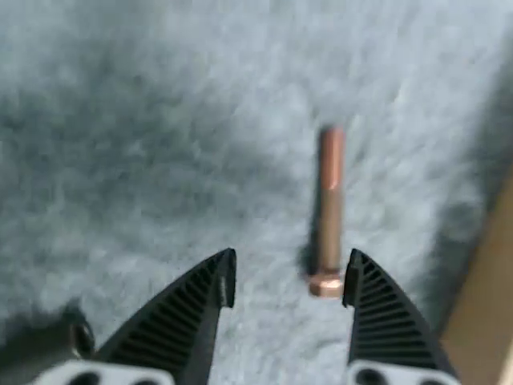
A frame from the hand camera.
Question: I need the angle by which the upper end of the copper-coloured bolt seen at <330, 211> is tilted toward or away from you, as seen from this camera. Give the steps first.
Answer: Ends: upper <333, 127>; lower <327, 297>
Axis, lower to upper (right, down, forward): [0.08, -0.98, 0.17]
Result: away from me by 8°

